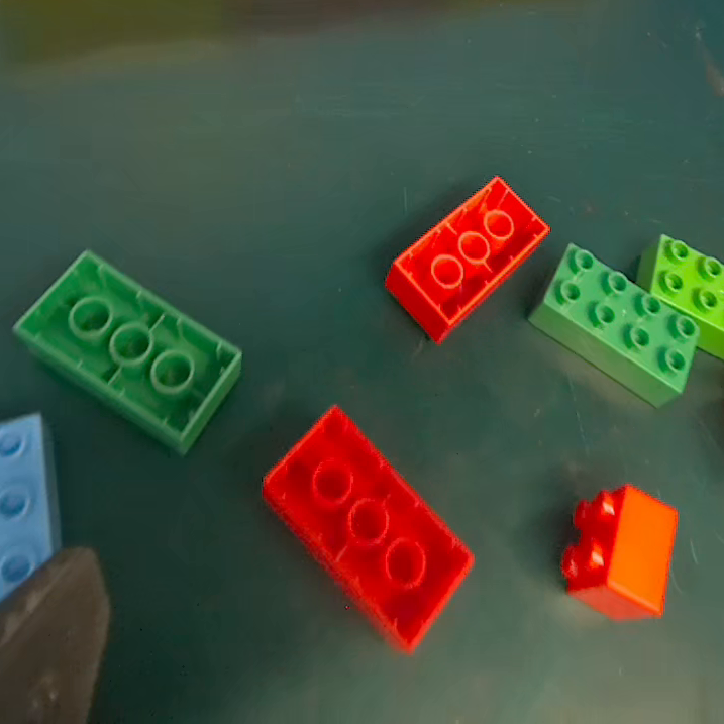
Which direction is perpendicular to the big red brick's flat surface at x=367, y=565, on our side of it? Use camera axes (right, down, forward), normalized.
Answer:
x=0.10, y=-0.29, z=-0.95
